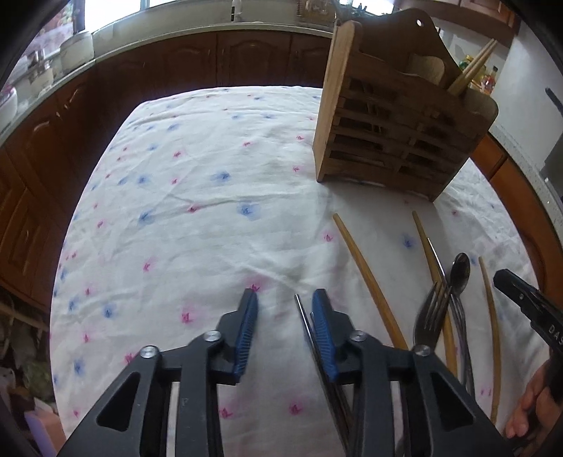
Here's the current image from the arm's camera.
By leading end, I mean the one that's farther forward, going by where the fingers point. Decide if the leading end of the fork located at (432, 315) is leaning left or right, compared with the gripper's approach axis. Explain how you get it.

Ends: upper (442, 281); lower (420, 347)
Axis, lower to upper (right, down, forward): (0.59, -0.67, 0.46)
Fingers: (0.00, -0.21, 0.98)
Result: Right.

